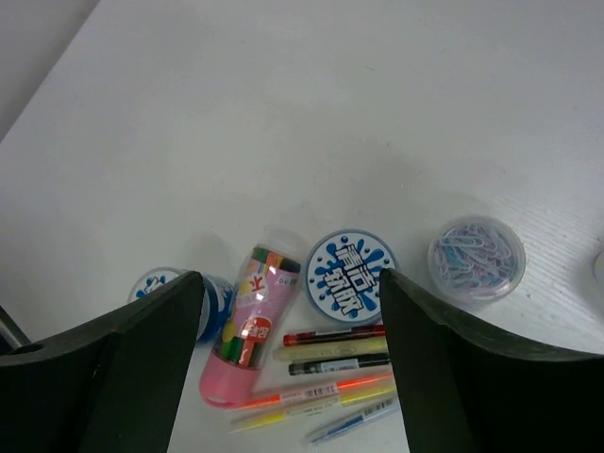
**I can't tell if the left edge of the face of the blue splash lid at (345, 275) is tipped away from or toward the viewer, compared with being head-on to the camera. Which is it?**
Away

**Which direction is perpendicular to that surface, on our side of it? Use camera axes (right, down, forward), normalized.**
(-0.29, -0.22, -0.93)

